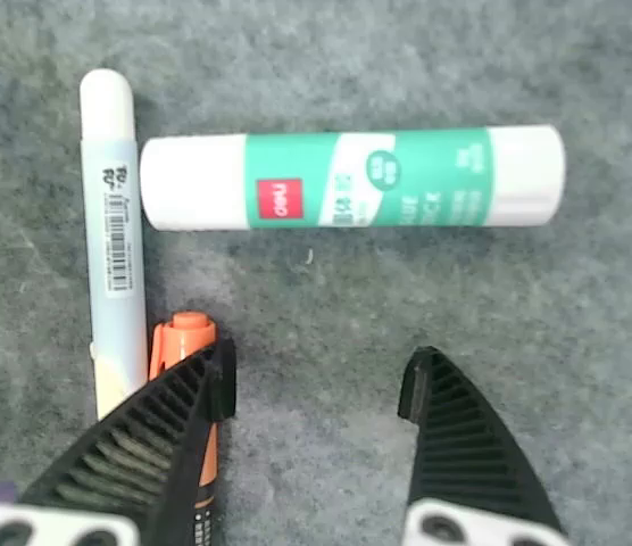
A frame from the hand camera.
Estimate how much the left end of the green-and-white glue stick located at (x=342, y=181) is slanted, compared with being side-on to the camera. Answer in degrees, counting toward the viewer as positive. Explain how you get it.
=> Ends: left (x=141, y=185); right (x=564, y=176)
Axis, right to left (right, down, forward): x=-1.00, y=0.00, z=0.05
Result: 0
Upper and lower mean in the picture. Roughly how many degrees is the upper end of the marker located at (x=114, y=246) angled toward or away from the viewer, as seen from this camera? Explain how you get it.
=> Ends: upper (x=106, y=69); lower (x=122, y=415)
Axis, lower to upper (right, down, forward): x=0.01, y=-0.99, z=-0.13
Result: Toward by 5 deg
